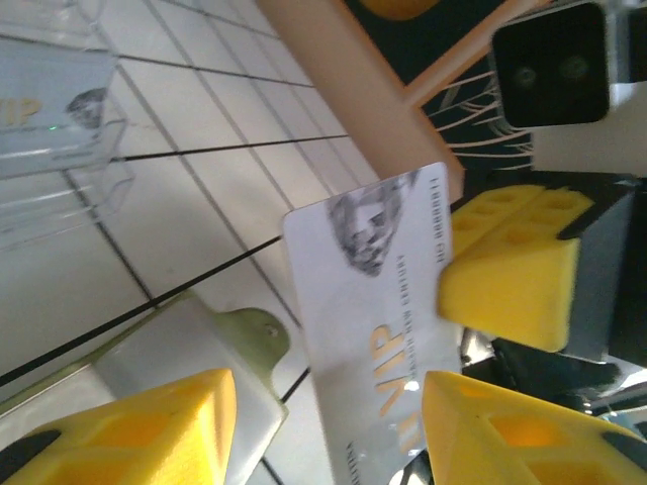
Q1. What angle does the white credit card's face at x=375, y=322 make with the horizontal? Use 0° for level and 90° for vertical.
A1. 43 degrees

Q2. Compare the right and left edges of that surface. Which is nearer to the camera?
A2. the left edge

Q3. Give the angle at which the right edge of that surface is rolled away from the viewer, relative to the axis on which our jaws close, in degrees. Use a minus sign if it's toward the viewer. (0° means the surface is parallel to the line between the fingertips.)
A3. 36

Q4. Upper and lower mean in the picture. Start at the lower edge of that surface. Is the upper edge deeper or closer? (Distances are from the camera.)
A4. closer

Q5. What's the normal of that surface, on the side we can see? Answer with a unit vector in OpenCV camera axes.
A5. x=0.59, y=0.15, z=-0.79

